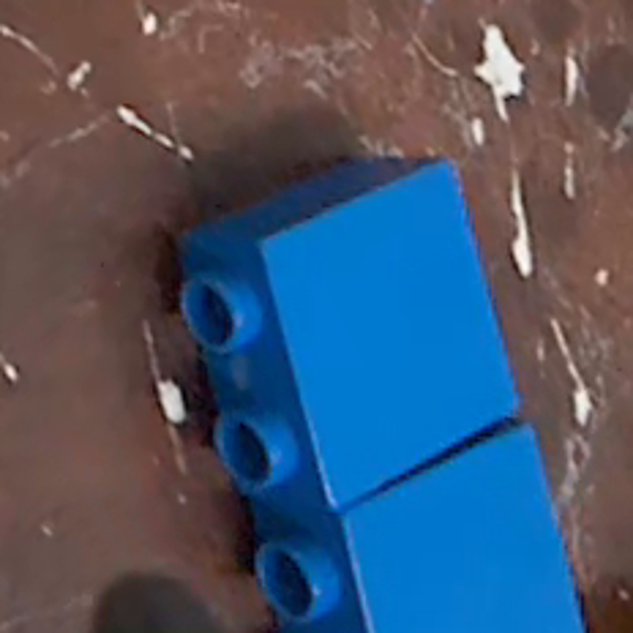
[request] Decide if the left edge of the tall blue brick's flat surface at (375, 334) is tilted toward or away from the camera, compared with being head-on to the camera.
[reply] toward the camera
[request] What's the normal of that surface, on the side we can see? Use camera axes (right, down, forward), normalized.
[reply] (0.74, 0.01, -0.67)
